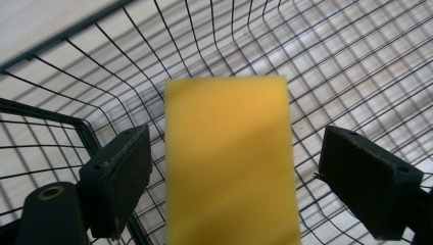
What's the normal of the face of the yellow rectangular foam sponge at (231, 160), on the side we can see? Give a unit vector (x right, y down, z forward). x=-0.01, y=-0.14, z=-0.99
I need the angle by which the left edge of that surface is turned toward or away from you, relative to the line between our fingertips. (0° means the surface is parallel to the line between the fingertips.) 1 degree away.
